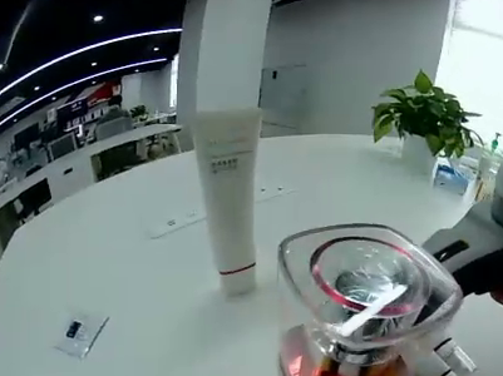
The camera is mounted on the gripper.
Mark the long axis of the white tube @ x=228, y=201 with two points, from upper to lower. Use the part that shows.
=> x=224, y=109 and x=239, y=293
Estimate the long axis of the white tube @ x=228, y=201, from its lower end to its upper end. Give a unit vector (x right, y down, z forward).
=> [-0.05, -0.95, -0.30]
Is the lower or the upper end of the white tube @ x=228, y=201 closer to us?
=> The upper end.
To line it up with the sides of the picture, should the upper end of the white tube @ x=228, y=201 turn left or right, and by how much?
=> Turn it right by 4°.
